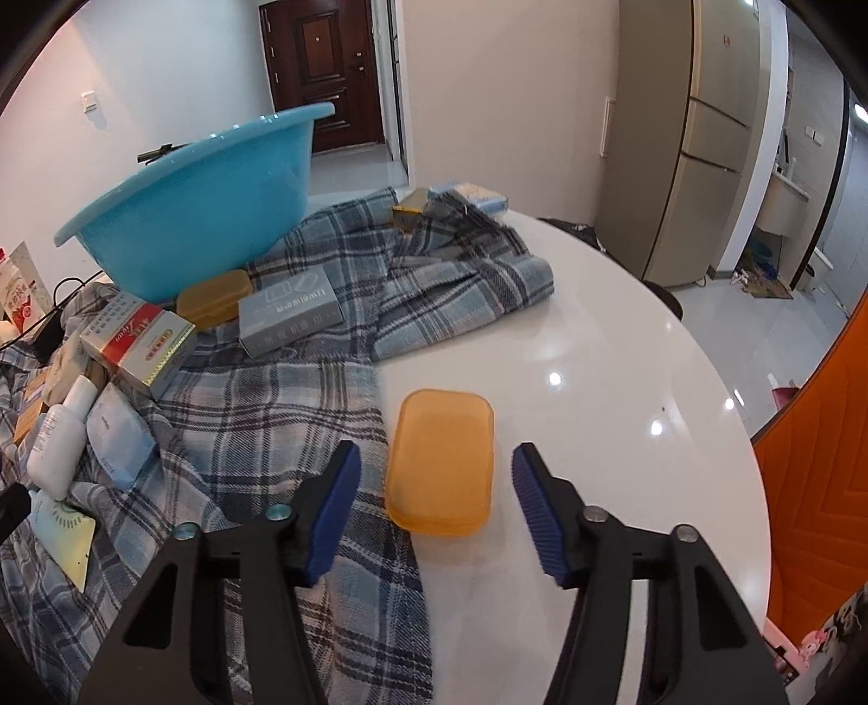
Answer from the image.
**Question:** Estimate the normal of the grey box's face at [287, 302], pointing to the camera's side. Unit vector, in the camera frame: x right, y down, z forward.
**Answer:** [-0.02, -0.66, -0.75]

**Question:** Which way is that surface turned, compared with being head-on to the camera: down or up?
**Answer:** up

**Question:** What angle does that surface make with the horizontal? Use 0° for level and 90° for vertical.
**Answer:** 0°

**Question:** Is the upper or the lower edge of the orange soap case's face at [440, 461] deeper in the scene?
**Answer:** upper

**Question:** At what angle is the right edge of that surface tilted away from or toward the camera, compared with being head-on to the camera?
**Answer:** toward by 2°

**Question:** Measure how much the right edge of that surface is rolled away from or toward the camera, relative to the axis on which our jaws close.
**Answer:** toward by 4°

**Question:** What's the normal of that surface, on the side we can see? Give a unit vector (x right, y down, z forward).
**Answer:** [-0.05, -0.65, -0.76]

